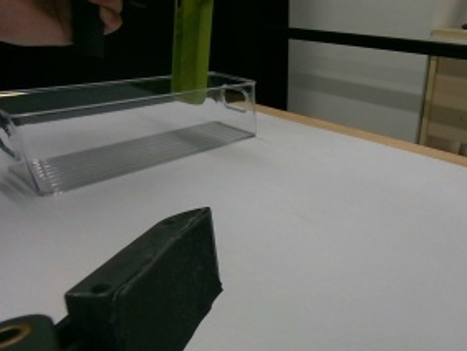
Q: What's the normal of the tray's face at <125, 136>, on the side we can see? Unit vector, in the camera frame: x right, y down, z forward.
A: [0.63, 0.34, -0.70]
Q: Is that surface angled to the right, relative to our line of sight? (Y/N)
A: Y
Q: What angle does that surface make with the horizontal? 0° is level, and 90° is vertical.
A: 85 degrees
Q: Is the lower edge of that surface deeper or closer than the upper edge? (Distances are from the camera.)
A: deeper
